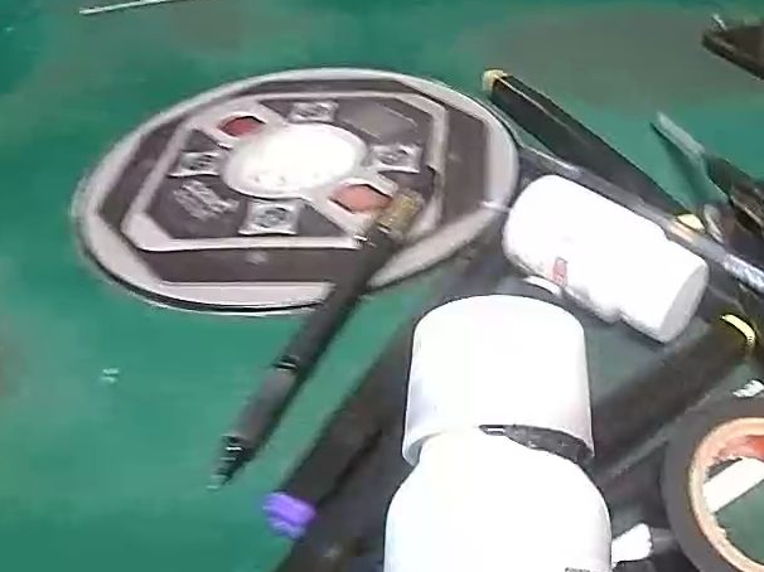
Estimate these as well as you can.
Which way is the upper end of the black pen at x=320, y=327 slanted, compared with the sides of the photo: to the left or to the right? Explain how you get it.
Ends: upper x=433, y=172; lower x=214, y=485
Result: to the right
